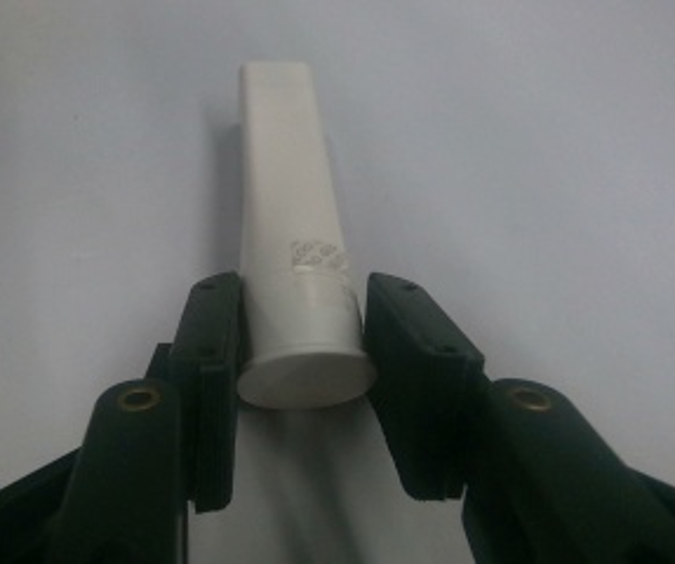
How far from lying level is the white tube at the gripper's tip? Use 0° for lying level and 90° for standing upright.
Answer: 3°
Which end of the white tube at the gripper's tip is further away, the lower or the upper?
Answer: the upper end
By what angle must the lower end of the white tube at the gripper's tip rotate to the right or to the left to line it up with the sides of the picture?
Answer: turn it 6° to the left
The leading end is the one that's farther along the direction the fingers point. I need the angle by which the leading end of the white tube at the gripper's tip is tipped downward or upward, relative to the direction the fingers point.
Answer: 37° upward
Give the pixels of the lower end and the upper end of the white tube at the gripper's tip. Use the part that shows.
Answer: (311, 407) and (273, 60)
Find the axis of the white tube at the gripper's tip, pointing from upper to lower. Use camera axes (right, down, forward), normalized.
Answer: (0.13, 0.82, -0.56)
